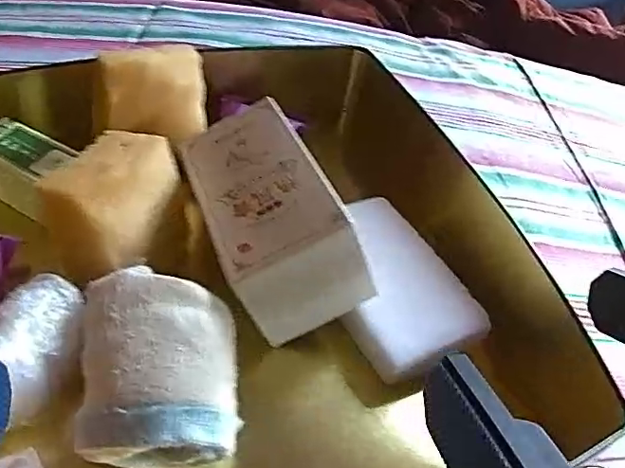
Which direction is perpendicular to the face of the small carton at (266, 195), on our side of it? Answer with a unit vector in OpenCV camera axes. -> x=-0.23, y=-0.60, z=-0.77
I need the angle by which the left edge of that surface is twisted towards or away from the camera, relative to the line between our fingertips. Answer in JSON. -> {"direction": "away", "degrees": 21}
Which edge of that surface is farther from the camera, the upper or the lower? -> Upper
